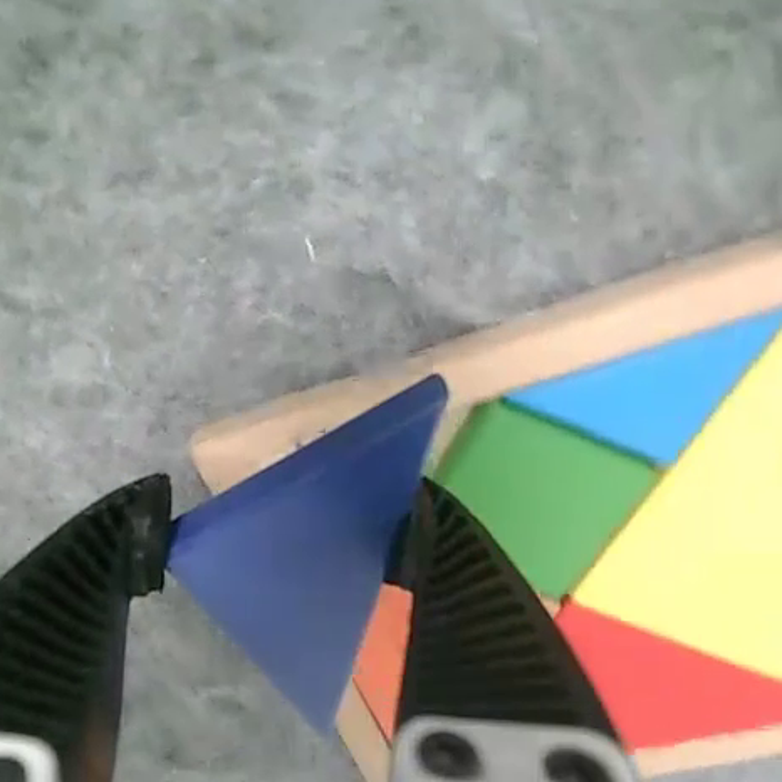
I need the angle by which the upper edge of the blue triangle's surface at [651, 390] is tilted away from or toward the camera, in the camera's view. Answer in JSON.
{"direction": "toward", "degrees": 26}

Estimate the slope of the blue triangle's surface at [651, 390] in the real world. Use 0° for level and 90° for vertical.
7 degrees.

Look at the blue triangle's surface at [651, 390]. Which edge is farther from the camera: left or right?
Right.

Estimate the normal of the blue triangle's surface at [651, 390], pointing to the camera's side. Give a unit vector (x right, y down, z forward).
(0.08, 0.41, -0.91)

